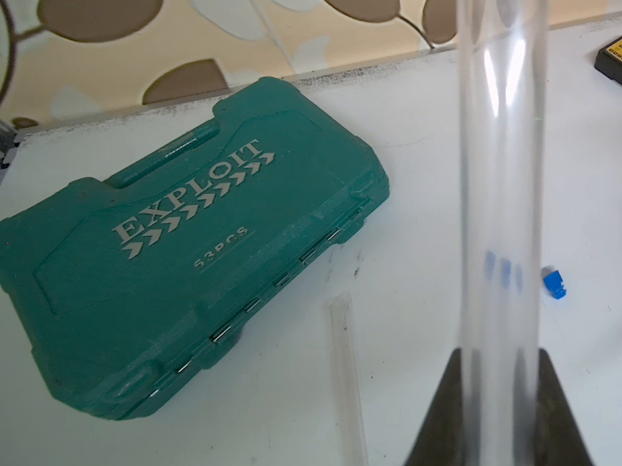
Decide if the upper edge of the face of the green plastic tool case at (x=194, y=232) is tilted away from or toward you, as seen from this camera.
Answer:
Away
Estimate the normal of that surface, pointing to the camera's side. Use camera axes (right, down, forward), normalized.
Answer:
[-0.35, -0.48, -0.81]
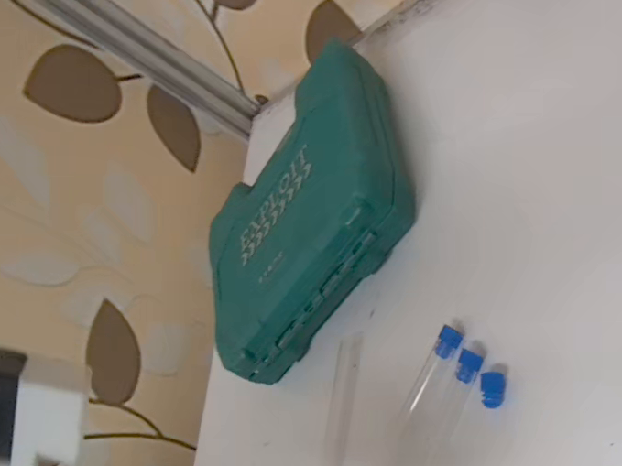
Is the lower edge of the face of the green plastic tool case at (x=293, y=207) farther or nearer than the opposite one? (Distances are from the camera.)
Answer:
Nearer
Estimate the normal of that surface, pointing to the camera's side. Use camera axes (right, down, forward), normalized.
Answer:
[-0.81, -0.39, -0.43]
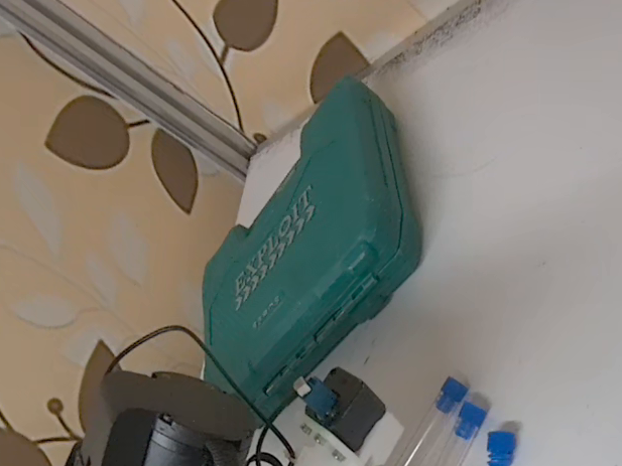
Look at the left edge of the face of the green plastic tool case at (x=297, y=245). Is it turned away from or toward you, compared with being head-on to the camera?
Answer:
Away
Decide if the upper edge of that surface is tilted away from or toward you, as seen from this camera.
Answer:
Away
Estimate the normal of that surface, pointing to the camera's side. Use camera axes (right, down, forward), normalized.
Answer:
[-0.77, -0.44, -0.46]
